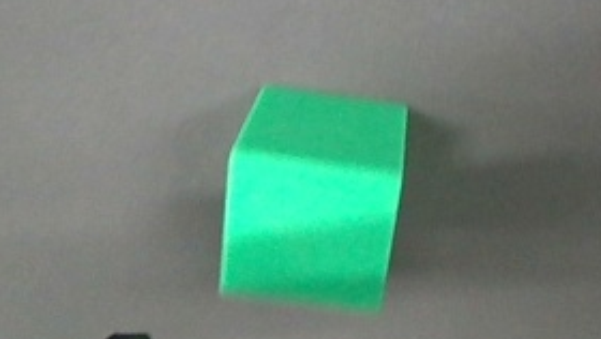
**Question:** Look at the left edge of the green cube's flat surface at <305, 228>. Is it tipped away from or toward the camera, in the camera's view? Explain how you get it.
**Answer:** Normal (right, down, forward): x=-0.15, y=0.44, z=-0.89
Result: away from the camera

